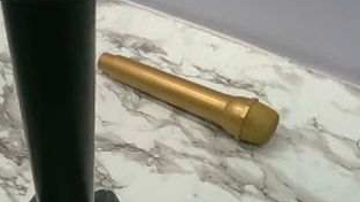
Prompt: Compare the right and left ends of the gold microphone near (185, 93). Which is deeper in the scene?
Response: left

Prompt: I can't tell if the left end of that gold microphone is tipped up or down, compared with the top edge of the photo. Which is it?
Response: up

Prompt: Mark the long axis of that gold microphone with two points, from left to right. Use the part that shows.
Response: (98, 59) and (275, 130)

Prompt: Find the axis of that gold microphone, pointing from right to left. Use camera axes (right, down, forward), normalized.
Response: x=-0.85, y=-0.36, z=0.40

